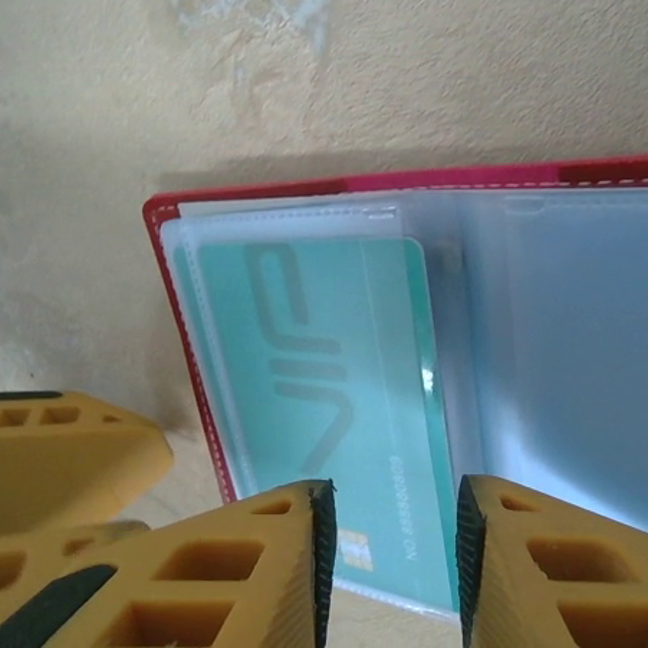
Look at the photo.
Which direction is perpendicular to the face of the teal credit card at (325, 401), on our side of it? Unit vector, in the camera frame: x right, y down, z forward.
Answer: [-0.56, 0.39, -0.73]
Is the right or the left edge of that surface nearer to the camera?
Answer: Right.
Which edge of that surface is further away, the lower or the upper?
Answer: Lower.
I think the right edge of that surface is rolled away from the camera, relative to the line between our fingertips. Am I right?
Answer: No.
